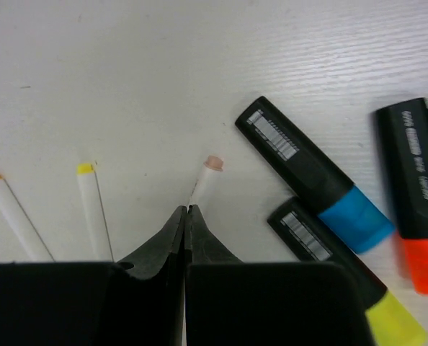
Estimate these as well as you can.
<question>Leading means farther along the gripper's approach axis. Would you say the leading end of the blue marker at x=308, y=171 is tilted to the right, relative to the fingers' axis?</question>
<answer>no</answer>
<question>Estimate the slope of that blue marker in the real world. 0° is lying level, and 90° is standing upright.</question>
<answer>3 deg</answer>
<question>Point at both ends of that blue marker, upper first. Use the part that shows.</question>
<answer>x=248, y=107 and x=376, y=244</answer>
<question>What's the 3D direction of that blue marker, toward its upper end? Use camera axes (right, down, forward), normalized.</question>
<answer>x=-0.66, y=-0.75, z=0.10</answer>
